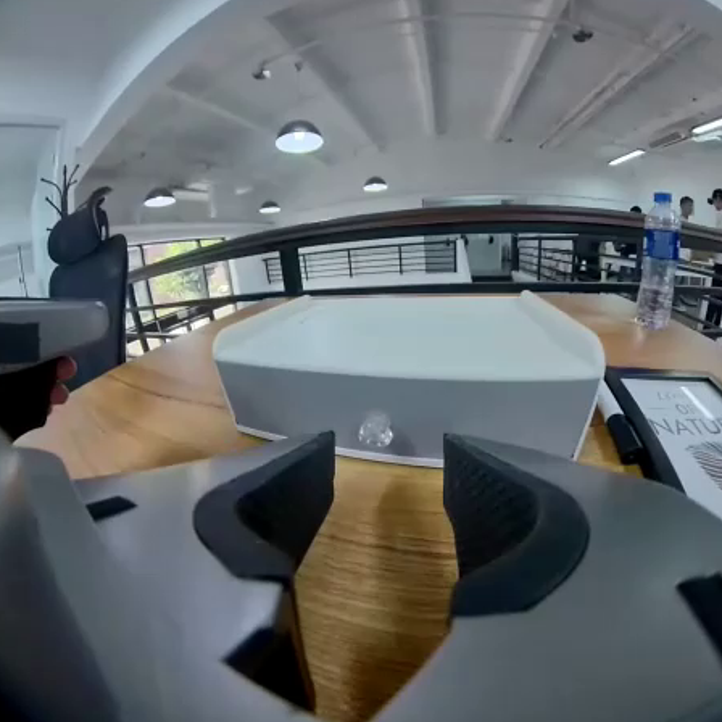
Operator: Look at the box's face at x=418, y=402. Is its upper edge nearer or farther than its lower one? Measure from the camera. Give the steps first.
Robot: Normal (right, down, forward): x=-0.30, y=0.44, z=-0.84
Result: nearer
